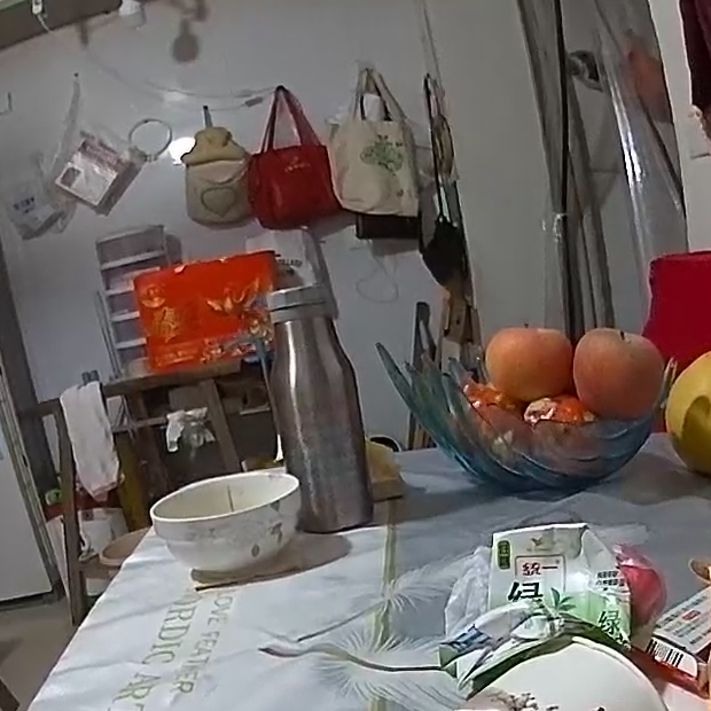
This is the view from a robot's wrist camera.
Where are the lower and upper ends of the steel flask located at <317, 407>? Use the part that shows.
<341, 531> and <293, 284>

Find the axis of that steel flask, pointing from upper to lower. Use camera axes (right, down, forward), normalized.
x=0.17, y=0.98, z=-0.04

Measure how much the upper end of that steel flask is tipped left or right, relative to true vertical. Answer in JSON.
{"direction": "left", "degrees": 2}

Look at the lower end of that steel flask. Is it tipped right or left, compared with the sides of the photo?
Right.

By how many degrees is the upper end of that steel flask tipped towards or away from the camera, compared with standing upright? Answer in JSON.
{"direction": "away", "degrees": 7}

